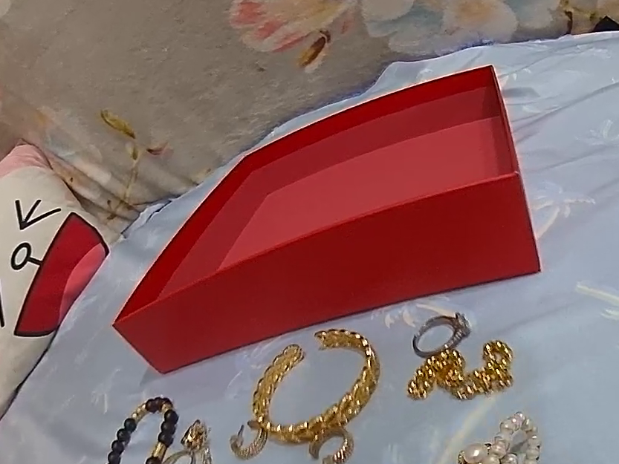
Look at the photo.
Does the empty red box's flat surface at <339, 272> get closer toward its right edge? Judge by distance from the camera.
Yes.
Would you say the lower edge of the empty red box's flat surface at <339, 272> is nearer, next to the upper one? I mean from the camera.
No.
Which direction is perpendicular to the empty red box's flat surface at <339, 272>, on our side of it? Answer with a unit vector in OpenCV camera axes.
[-0.25, 0.52, -0.82]
